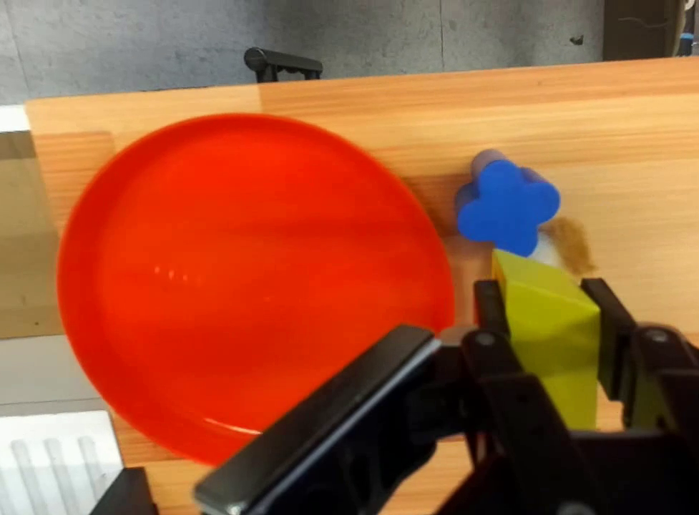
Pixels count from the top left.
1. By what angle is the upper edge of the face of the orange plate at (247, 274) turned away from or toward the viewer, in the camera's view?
21° toward.
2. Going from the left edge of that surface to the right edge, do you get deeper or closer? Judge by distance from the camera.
Closer.
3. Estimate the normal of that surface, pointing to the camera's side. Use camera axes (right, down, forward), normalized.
(-0.19, 0.30, -0.93)
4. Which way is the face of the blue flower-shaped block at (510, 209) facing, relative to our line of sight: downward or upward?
Down.
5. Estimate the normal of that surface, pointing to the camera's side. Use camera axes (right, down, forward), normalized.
(-0.06, 0.30, -0.95)
